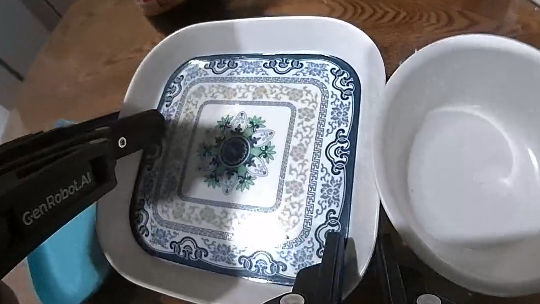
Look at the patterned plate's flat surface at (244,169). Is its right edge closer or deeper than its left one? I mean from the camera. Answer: closer
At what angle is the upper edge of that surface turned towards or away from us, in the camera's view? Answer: away by 18 degrees
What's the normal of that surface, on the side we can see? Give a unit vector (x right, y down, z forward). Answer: x=-0.28, y=-0.34, z=-0.90
